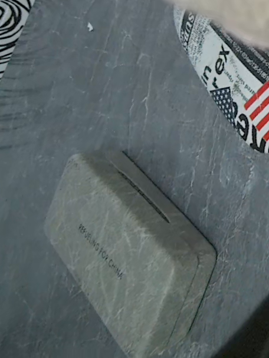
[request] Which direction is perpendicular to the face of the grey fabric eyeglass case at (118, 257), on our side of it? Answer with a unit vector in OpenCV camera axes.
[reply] x=-0.87, y=0.03, z=-0.48
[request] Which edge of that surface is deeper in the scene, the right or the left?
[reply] The left edge
